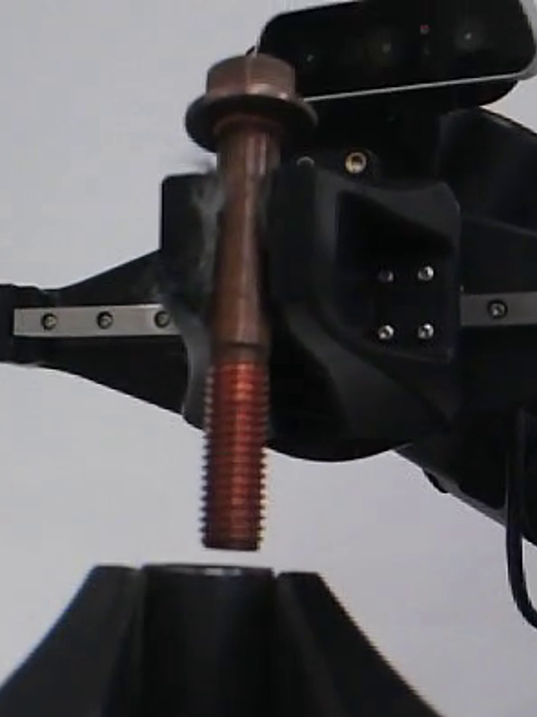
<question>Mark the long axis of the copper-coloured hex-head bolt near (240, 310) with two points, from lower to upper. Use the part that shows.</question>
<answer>(234, 550) and (246, 55)</answer>
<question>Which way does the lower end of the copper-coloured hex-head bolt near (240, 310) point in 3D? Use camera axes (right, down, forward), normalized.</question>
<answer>[-0.02, 0.97, -0.23]</answer>
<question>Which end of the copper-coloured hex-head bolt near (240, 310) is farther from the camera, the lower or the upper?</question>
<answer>upper</answer>
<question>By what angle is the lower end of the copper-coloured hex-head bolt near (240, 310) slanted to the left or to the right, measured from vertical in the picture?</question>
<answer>left by 1°</answer>
